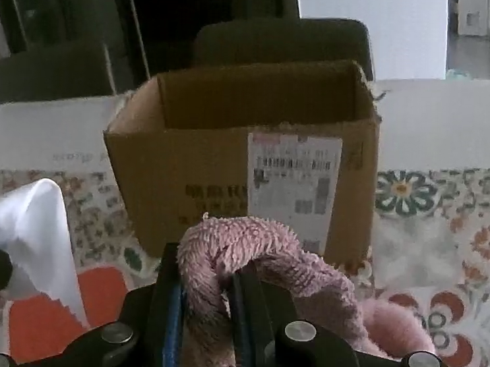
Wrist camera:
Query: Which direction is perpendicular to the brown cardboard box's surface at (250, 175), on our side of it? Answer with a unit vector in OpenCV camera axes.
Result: x=-0.14, y=0.60, z=-0.79
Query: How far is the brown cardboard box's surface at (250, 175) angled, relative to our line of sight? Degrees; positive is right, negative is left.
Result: -9
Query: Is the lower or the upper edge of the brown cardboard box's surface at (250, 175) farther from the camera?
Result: the lower edge
